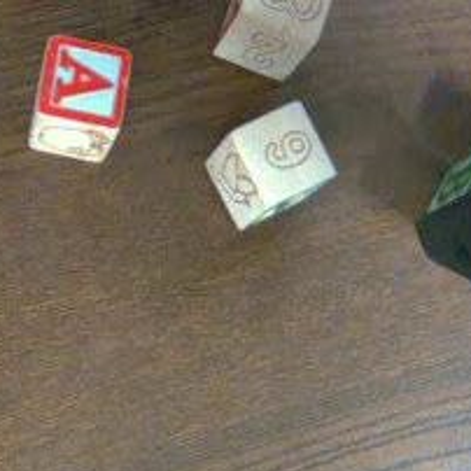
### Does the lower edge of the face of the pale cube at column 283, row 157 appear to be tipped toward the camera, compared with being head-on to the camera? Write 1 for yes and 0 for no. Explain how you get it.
Normal (right, down, forward): x=0.32, y=-0.26, z=-0.91
Result: 1

